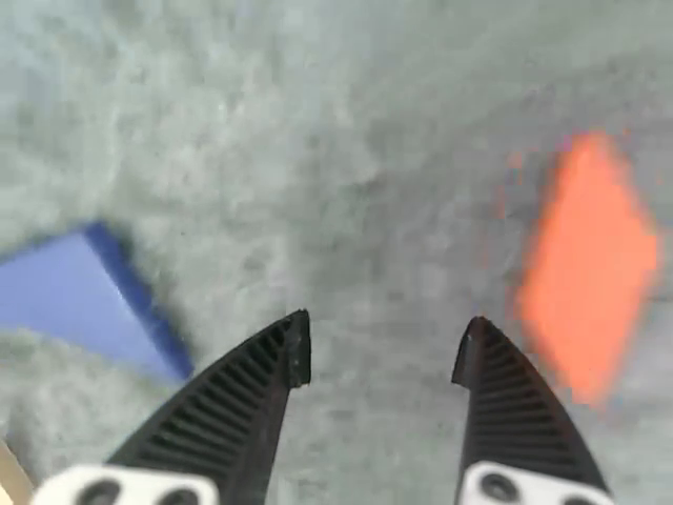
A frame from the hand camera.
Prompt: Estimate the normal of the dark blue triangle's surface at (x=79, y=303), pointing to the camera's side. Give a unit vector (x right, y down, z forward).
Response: (-0.03, 0.36, -0.93)

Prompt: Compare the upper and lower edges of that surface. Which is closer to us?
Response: upper

